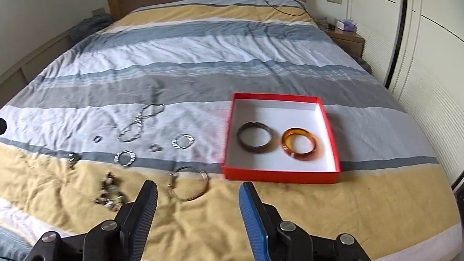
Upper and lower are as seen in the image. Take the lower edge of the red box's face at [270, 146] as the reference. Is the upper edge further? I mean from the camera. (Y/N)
Y
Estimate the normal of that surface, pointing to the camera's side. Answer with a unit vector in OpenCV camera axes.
[-0.03, -0.69, -0.72]
